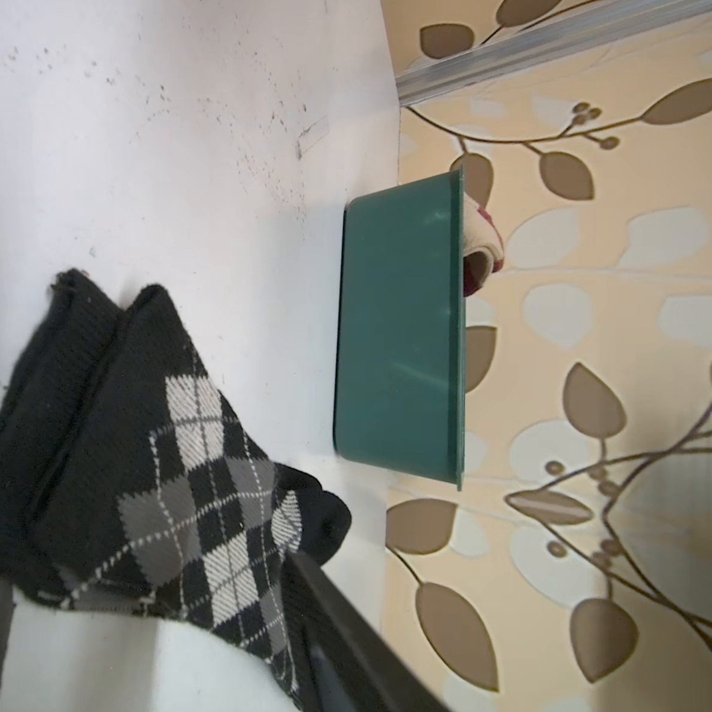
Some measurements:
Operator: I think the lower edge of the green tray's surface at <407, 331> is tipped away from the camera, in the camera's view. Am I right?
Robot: No.
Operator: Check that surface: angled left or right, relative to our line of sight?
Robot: Left.
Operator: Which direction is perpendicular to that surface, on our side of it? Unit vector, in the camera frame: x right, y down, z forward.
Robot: (-0.28, -0.17, -0.94)
